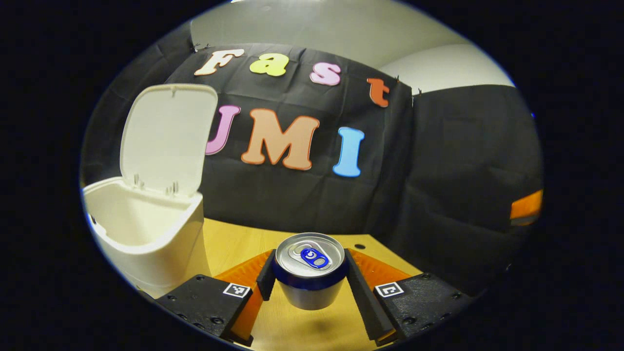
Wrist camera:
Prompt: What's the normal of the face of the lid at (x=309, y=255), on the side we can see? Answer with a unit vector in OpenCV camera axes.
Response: x=0.05, y=-0.85, z=-0.53

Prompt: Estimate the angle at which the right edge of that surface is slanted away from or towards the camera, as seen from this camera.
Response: away from the camera by 2°

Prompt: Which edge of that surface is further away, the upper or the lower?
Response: the upper edge

